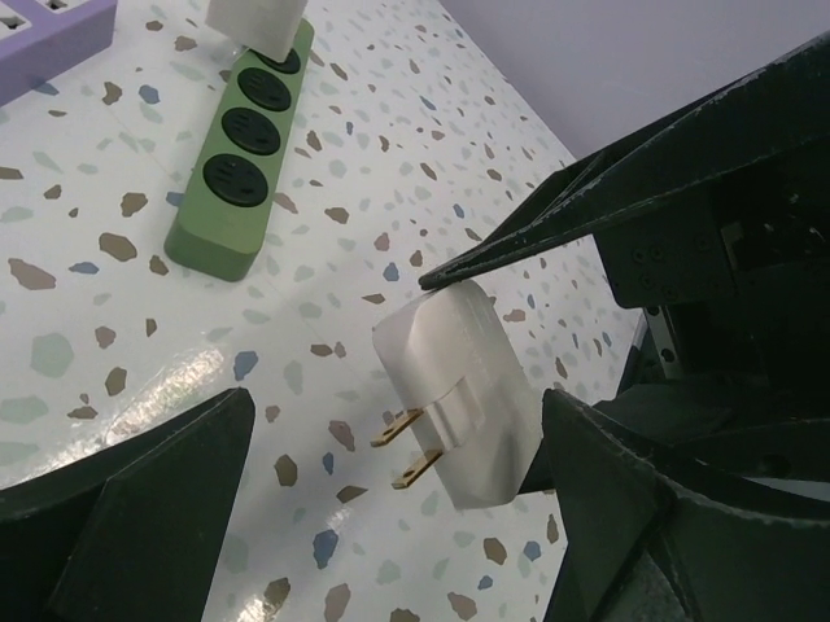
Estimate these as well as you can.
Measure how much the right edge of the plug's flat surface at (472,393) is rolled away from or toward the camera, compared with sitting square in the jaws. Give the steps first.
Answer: Normal (right, down, forward): x=0.77, y=-0.30, z=-0.56
Line between the fingertips: x=1.00, y=0.00, z=0.00
Result: Away by 50 degrees.
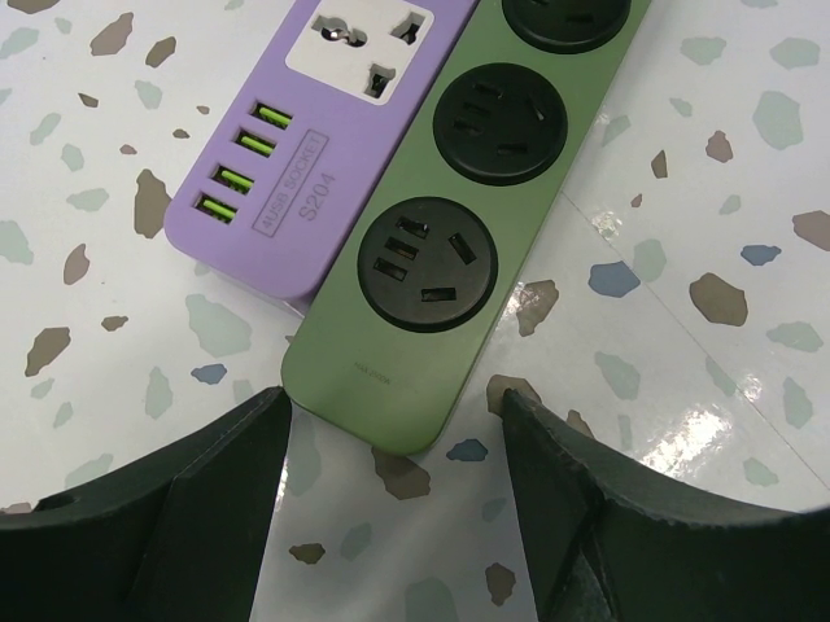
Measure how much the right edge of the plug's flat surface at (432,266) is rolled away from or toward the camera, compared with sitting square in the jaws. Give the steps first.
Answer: Normal (right, down, forward): x=-0.08, y=-0.21, z=-0.97
Line between the fingertips: x=1.00, y=0.00, z=0.00
Result: Toward by 5 degrees.
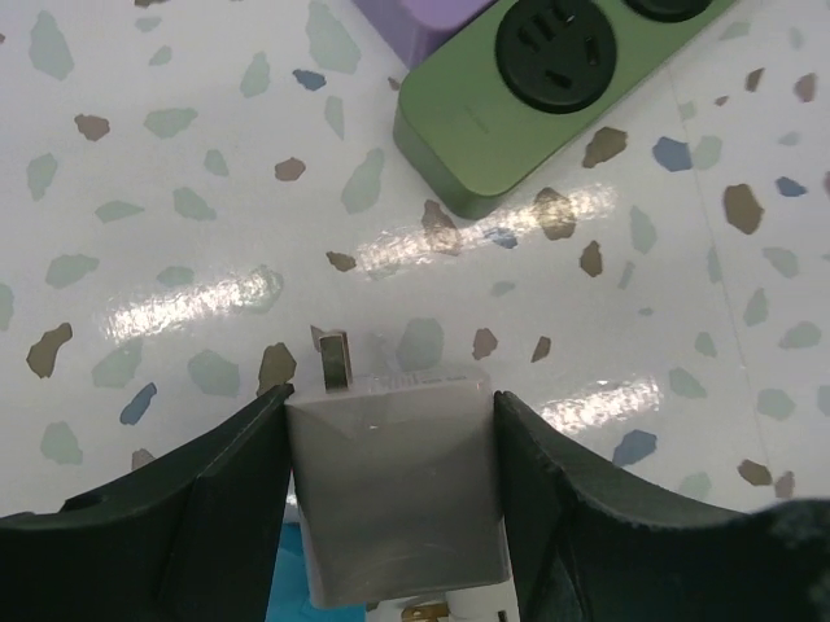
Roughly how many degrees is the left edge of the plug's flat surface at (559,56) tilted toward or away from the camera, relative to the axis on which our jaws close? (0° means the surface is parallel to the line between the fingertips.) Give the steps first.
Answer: Normal (right, down, forward): x=0.06, y=-0.03, z=-1.00
Line between the fingertips: x=1.00, y=0.00, z=0.00
Result: Toward by 4 degrees.
